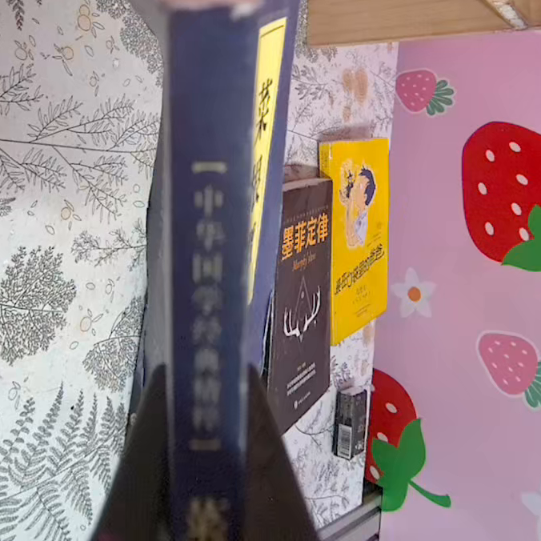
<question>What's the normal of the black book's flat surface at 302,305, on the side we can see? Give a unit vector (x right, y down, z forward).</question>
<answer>(0.88, 0.16, -0.44)</answer>
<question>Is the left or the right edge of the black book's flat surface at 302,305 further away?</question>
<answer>Right.</answer>
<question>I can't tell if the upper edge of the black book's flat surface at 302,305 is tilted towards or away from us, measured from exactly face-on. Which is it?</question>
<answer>Towards.</answer>
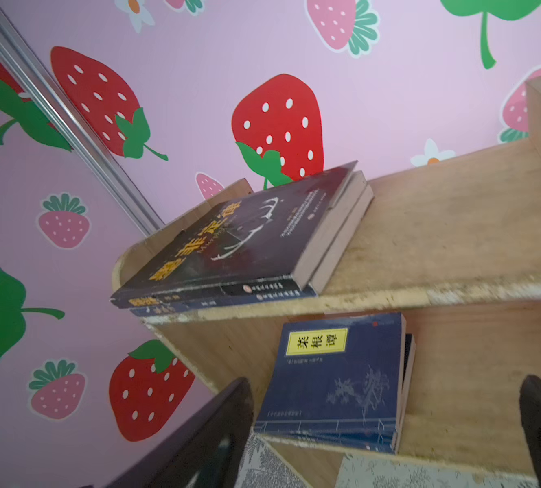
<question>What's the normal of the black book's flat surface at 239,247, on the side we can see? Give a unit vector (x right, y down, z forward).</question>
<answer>(-0.55, -0.73, -0.40)</answer>
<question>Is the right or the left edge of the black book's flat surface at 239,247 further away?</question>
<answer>Left.</answer>
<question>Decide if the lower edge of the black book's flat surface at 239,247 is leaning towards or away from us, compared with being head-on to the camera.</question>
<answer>Towards.</answer>
